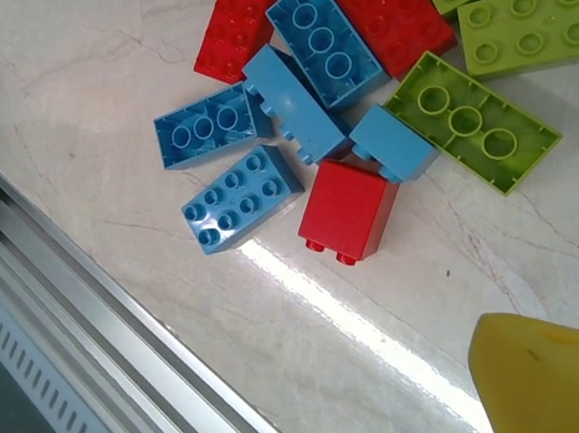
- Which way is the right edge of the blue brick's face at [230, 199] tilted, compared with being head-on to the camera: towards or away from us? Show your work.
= Normal (right, down, forward): x=-0.39, y=0.05, z=-0.92
Result: Towards
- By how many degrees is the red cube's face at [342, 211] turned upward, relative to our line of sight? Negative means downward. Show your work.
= Normal (right, down, forward): x=-0.38, y=0.07, z=-0.92
Result: -4
